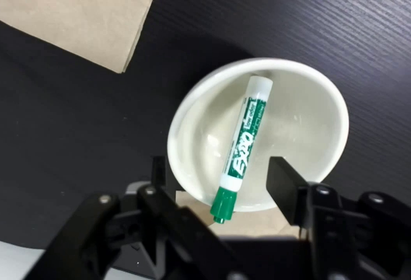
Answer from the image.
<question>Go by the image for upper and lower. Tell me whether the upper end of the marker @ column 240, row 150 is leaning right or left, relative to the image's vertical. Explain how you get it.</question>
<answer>Ends: upper column 262, row 77; lower column 218, row 222
Result: Right.</answer>
